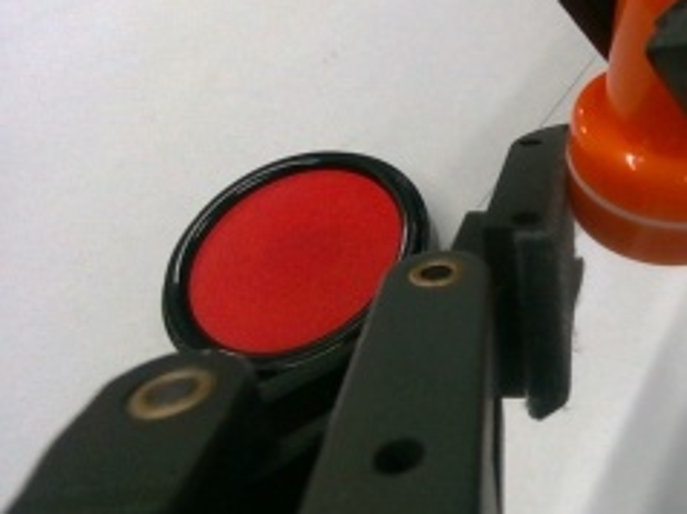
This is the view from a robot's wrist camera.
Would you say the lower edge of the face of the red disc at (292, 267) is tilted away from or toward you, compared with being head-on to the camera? Toward.
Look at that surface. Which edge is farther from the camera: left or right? Left.
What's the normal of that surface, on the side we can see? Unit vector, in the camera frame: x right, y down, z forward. (-0.39, -0.53, -0.76)
